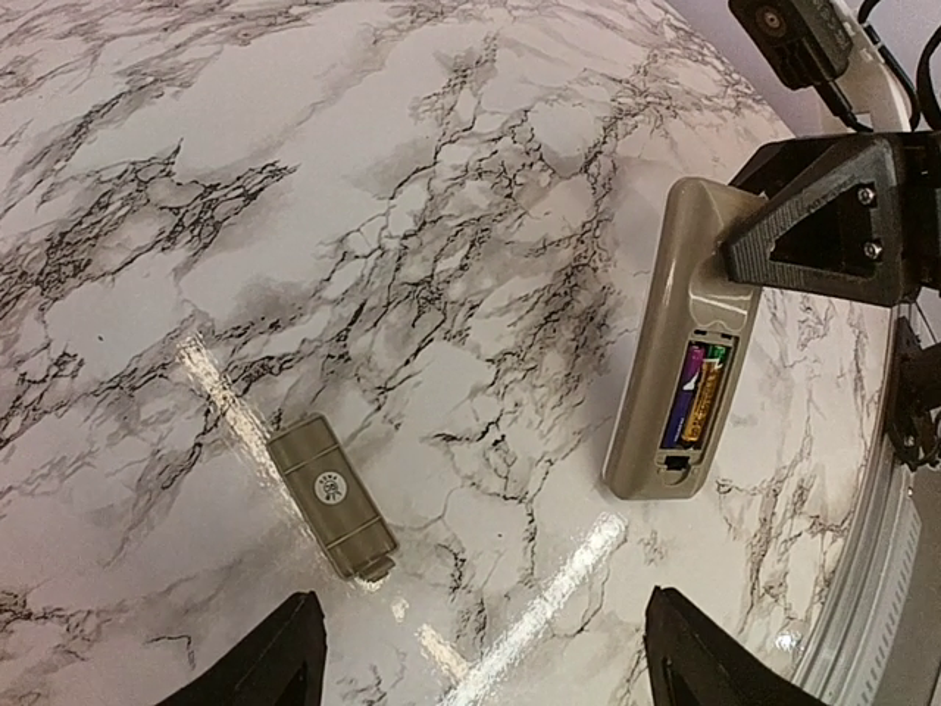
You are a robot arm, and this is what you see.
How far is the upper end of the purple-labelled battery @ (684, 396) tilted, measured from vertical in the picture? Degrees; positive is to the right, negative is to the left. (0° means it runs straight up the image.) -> 15
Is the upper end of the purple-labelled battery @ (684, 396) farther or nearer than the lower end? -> Nearer.
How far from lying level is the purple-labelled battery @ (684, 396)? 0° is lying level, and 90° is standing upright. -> 40 deg.
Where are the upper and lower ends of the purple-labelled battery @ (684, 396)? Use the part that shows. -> (697, 343) and (668, 449)
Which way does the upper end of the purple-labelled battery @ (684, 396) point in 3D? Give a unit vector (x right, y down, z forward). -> (0.11, -0.94, -0.33)
